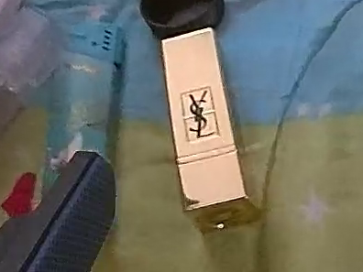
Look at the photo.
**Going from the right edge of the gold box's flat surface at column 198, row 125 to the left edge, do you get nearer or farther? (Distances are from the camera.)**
Farther

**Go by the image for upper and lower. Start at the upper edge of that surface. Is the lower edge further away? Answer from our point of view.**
No

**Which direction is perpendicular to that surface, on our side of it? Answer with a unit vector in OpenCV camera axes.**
x=-0.29, y=-0.45, z=-0.84

